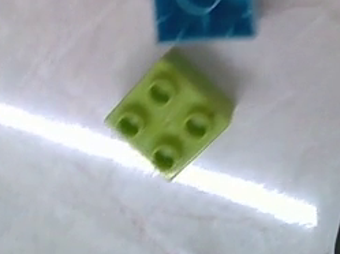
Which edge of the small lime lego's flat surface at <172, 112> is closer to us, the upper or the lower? the upper edge
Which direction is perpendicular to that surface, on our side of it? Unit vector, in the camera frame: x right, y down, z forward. (-0.20, 0.28, -0.94)
